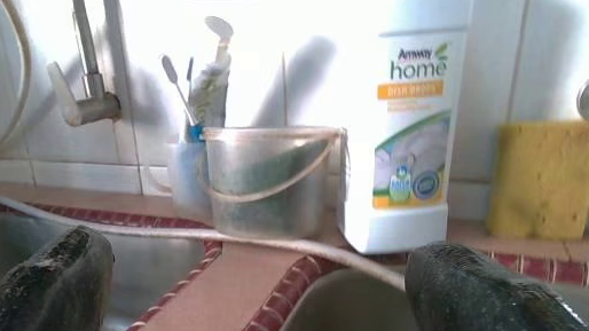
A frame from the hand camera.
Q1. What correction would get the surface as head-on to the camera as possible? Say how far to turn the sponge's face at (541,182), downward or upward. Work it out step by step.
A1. Normal (right, down, forward): [-0.26, 0.19, -0.95]
Result: Turn it 14 deg up

